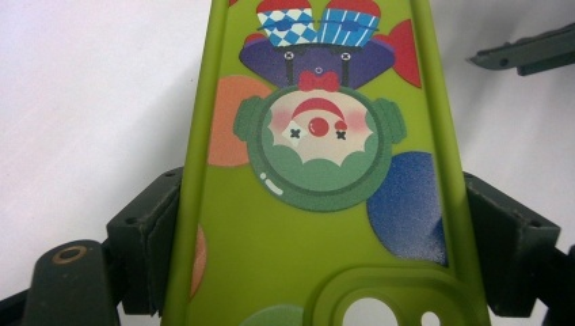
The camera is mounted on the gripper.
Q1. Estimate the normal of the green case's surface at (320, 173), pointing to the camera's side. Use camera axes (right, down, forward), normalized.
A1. (-0.04, -0.32, -0.95)

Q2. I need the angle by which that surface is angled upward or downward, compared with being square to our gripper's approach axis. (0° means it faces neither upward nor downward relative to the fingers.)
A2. Up by 36°.

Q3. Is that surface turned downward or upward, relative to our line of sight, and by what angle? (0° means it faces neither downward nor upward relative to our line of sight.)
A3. Up by 17°.

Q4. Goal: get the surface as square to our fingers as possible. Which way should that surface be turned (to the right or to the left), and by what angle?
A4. Turn it right by 3°.

